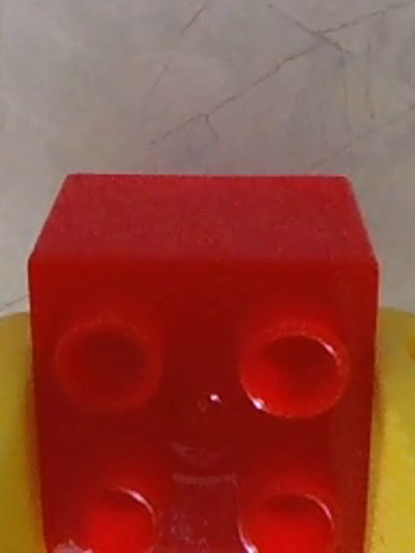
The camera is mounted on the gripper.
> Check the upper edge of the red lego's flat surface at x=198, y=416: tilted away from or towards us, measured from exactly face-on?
towards us
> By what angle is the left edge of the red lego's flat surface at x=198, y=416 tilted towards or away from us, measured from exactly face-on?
away from us by 2 degrees
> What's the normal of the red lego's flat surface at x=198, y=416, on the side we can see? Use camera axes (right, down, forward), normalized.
(-0.01, 0.38, -0.92)
